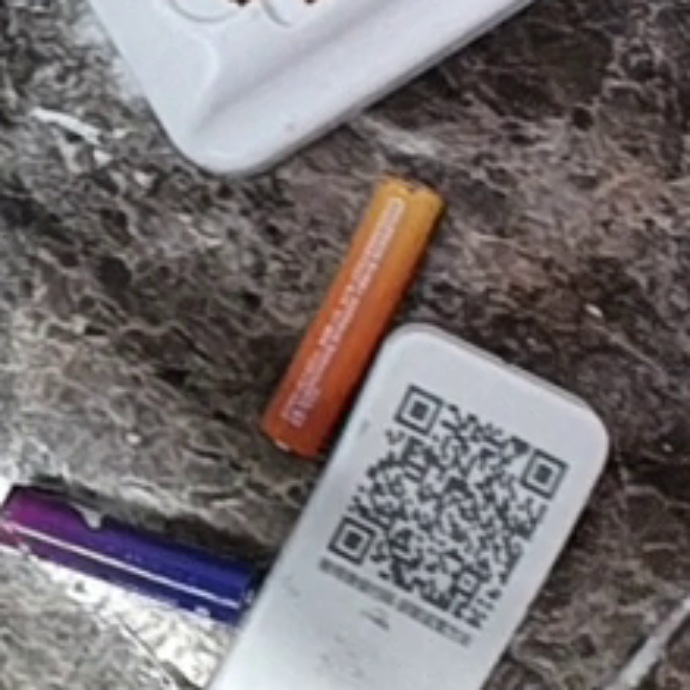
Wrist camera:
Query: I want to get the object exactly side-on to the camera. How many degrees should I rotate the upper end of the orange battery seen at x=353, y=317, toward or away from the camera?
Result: Turn it 4° away from the camera.
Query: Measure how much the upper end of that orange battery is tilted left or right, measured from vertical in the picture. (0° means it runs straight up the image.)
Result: 26° right.
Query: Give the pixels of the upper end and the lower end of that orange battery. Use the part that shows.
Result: x=416, y=182 and x=285, y=449
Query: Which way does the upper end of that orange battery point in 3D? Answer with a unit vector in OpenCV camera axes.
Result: [0.46, -0.88, -0.09]
